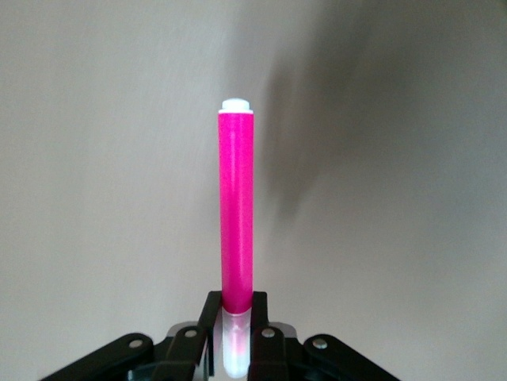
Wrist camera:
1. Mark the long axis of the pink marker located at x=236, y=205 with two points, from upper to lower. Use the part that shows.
x=236, y=98 and x=237, y=313
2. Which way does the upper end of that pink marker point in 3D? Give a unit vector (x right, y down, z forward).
(0.01, -0.96, -0.29)
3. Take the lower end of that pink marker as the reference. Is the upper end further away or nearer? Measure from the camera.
nearer
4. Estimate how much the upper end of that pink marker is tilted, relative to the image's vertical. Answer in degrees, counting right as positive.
0
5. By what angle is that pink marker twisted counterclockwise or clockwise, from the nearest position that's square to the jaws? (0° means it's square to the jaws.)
2 degrees clockwise
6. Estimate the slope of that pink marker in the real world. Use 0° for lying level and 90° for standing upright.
6 degrees
